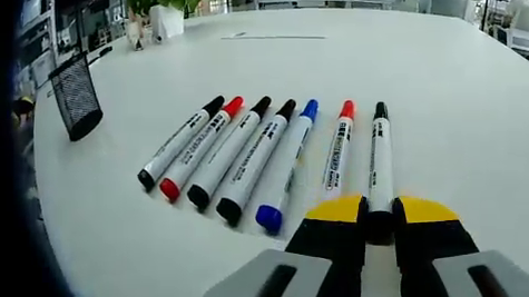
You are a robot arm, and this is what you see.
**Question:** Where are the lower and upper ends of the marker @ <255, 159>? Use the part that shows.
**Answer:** <221, 219> and <293, 100>

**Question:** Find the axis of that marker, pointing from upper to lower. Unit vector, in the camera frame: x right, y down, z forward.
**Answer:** [-0.41, 0.64, -0.64]

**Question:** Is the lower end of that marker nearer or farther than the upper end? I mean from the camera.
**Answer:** Nearer

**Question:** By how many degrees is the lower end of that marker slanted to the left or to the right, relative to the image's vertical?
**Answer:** 31 degrees to the left

